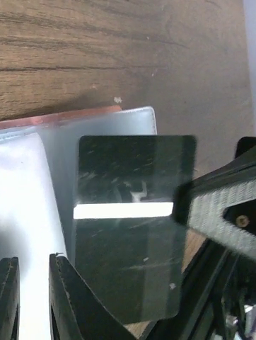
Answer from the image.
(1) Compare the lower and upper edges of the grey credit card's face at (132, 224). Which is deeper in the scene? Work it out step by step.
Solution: Normal (right, down, forward): x=0.49, y=0.18, z=-0.86
Result: lower
